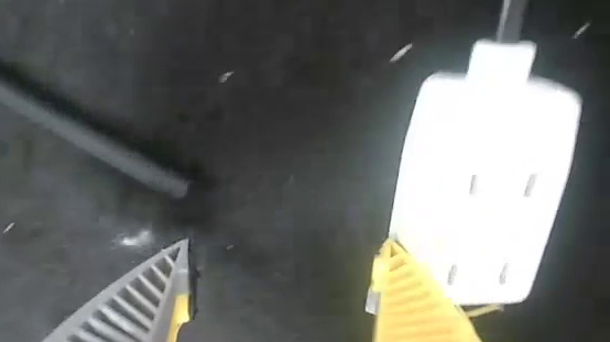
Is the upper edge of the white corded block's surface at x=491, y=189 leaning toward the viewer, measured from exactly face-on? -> yes
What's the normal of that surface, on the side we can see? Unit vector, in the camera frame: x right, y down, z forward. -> (0.06, 0.39, -0.92)
